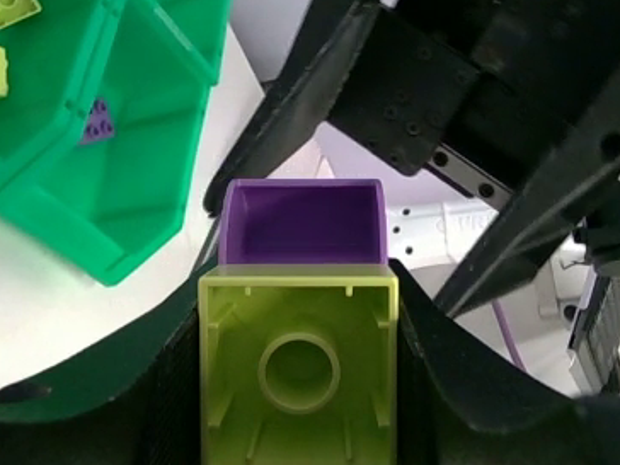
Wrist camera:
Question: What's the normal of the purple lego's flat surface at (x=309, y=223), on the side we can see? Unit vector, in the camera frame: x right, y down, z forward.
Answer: (-0.14, -0.28, -0.95)

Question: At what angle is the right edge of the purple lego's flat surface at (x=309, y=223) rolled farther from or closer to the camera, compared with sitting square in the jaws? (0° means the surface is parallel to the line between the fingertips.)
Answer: closer by 6 degrees

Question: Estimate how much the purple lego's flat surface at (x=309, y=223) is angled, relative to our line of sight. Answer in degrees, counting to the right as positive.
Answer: -8

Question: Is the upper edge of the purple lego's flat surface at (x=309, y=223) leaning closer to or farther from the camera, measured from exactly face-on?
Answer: farther

